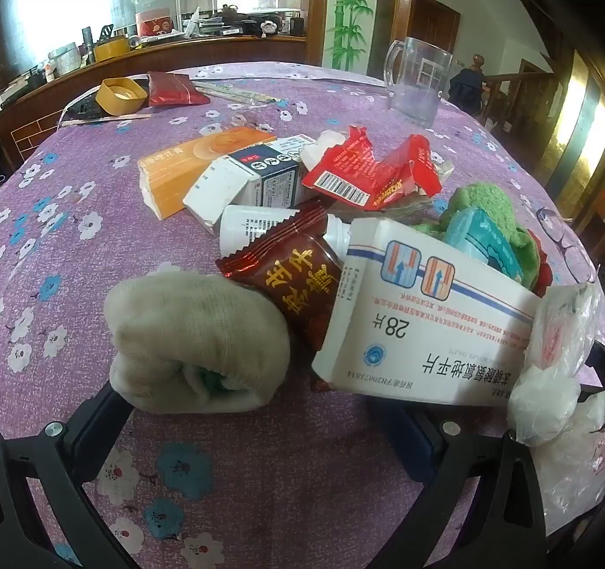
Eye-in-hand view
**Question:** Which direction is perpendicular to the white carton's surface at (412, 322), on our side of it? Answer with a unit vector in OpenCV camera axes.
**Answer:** x=0.12, y=0.11, z=-0.99

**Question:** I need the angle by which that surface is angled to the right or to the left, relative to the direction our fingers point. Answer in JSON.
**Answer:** {"direction": "left", "degrees": 4}

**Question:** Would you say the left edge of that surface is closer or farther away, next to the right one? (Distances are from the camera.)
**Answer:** Closer

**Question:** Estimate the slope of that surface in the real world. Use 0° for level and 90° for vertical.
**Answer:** 40 degrees

